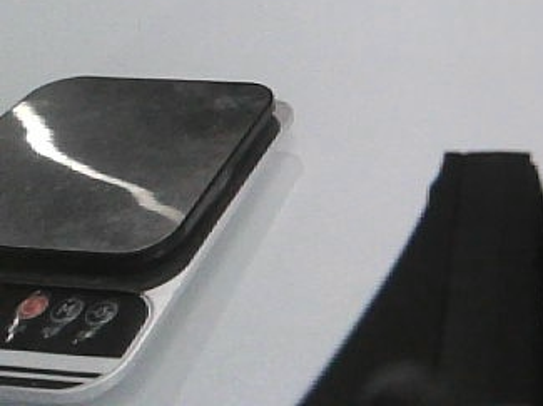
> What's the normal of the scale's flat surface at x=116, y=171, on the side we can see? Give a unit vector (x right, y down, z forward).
x=-0.16, y=-0.80, z=-0.58
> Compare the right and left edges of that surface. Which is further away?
left
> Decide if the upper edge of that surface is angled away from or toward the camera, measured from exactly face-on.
away
